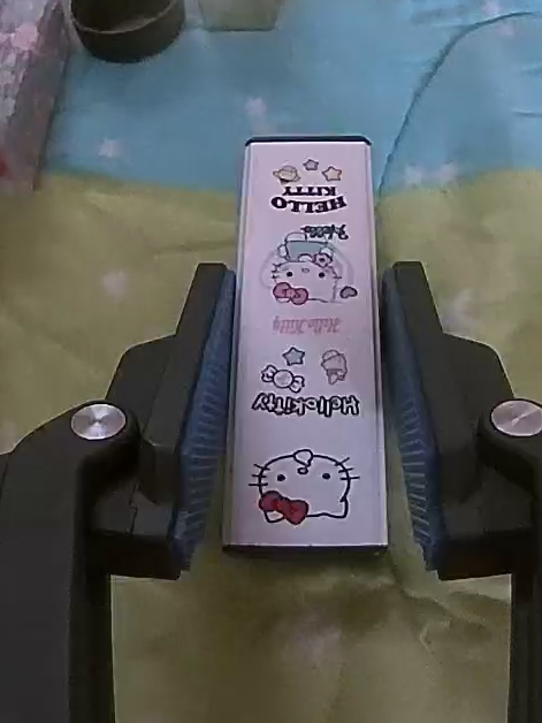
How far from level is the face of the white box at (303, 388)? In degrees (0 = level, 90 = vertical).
4 degrees.
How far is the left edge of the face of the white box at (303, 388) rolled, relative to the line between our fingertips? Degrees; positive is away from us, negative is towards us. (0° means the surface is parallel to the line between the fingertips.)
5
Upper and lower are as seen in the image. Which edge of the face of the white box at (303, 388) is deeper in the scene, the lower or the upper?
Upper.
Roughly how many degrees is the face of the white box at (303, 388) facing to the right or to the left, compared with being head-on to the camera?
Left by 5 degrees.
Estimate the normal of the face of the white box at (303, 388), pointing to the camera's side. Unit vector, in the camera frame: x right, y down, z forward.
[-0.13, -0.29, -0.95]
